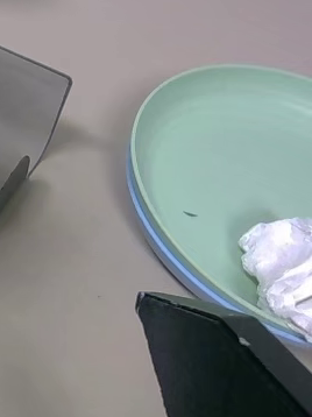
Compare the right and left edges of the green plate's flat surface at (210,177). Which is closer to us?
The left edge.
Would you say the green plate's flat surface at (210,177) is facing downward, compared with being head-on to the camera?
No.
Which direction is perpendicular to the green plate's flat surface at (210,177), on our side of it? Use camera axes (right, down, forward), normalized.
(0.41, -0.58, -0.70)
